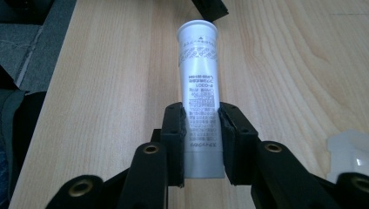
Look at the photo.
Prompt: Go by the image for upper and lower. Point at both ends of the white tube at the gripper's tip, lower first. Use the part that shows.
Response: 205,178 and 197,20

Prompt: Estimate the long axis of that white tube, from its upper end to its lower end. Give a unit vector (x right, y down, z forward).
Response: (0.03, 0.97, -0.24)

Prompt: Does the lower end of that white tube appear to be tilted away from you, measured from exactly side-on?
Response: No

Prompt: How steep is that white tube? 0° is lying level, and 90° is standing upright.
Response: 12 deg

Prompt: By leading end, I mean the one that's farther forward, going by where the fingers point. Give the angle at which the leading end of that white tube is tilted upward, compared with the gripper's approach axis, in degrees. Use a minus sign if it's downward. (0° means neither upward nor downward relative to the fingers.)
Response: 58

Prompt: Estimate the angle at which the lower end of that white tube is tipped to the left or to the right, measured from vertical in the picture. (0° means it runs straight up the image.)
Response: To the right by 3 deg

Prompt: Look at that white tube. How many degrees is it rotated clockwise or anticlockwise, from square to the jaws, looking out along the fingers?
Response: Anticlockwise by 2 deg

